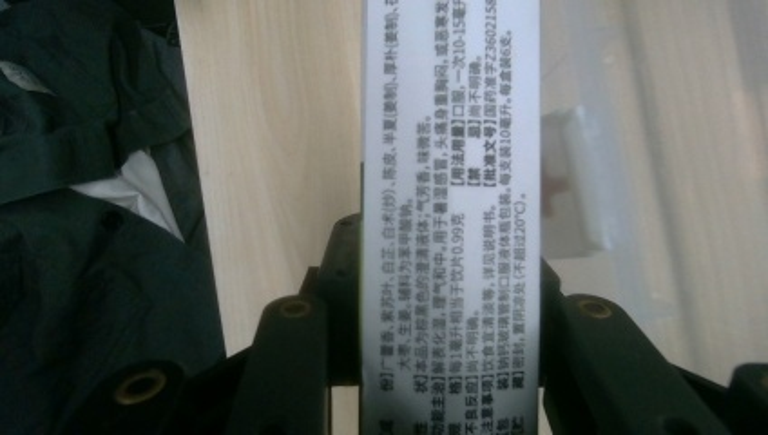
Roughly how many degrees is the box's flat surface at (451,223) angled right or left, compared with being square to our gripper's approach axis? Right by 5°.
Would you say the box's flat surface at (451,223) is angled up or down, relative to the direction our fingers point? Up.
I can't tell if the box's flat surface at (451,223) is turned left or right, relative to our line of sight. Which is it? Right.
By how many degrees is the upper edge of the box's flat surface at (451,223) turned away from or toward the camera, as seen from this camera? Toward by 1°.
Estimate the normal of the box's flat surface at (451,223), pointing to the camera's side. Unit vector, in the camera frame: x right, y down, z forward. (0.09, 0.01, -1.00)
